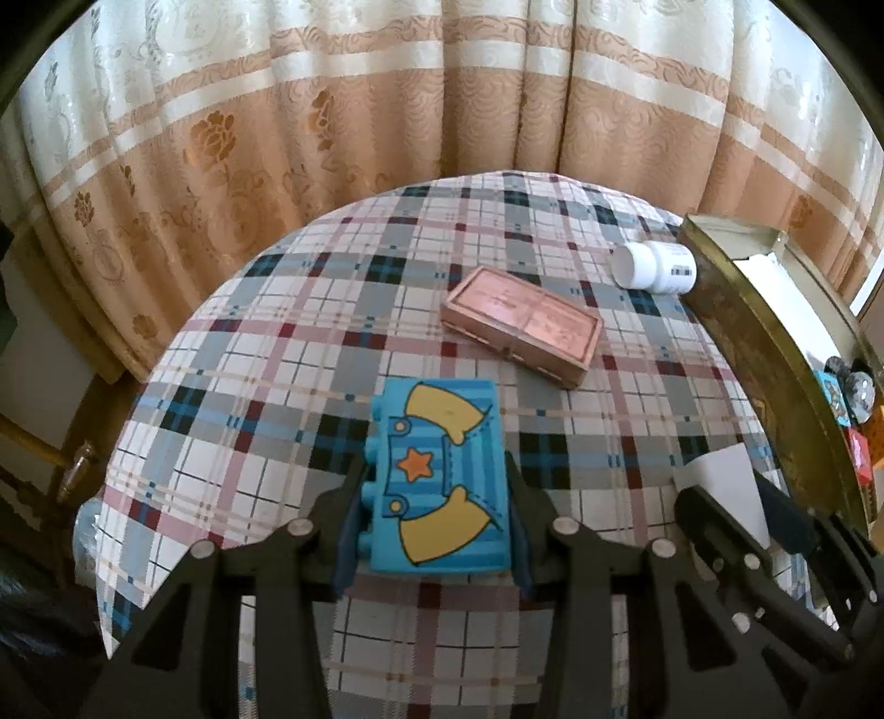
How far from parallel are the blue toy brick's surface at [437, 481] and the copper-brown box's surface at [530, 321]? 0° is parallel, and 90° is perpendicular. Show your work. Normal (right, down, forward): x=0.04, y=-0.62, z=-0.79
Other normal: x=0.04, y=-0.62, z=-0.78
Result: 1 degree
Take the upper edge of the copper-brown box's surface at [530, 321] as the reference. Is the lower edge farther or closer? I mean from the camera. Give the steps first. Normal (right, down, forward): x=0.04, y=-0.62, z=-0.78
Result: closer
